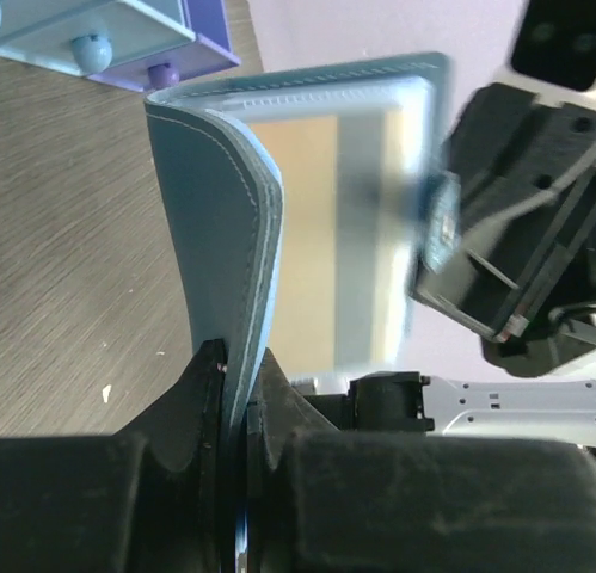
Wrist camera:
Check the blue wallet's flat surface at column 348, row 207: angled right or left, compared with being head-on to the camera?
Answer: Right
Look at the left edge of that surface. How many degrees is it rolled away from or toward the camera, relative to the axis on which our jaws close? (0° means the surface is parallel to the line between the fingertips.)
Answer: Toward the camera by 6 deg
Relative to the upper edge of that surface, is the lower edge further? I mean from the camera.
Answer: Yes
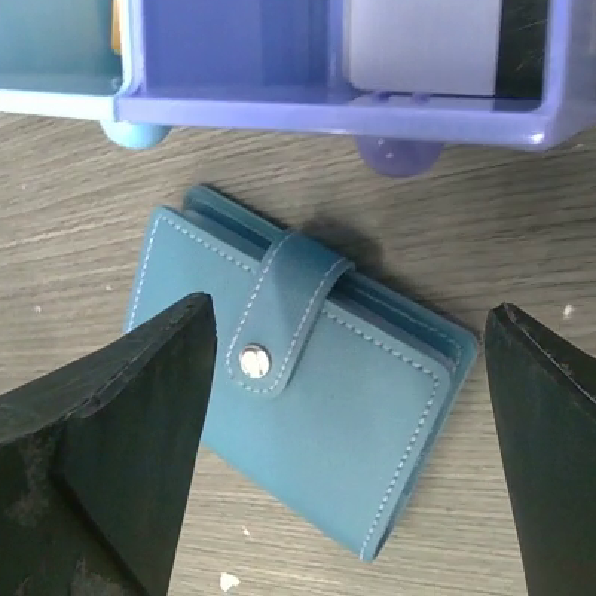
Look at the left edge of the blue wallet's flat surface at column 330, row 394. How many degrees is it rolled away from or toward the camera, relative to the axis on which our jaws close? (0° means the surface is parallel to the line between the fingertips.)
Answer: Away from the camera by 26 deg
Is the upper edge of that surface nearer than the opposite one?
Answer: Yes
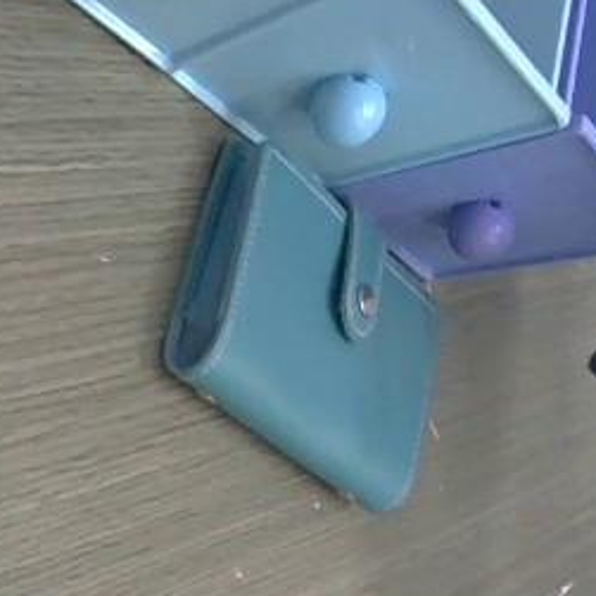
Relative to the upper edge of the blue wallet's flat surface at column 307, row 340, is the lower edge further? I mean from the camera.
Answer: No
